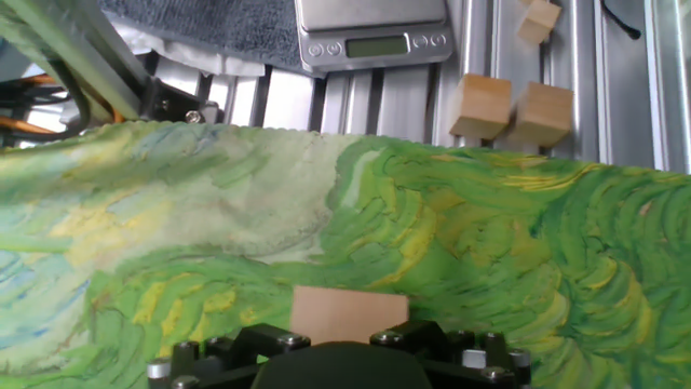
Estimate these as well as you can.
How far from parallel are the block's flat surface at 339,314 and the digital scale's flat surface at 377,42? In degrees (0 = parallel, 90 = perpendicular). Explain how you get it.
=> Normal (right, down, forward): [0.03, -0.28, -0.96]
Other normal: [0.07, -0.04, -1.00]
Result: 14 deg
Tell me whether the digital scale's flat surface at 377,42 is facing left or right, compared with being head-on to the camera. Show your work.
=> Normal (right, down, forward): [0.07, -0.04, -1.00]
Result: right
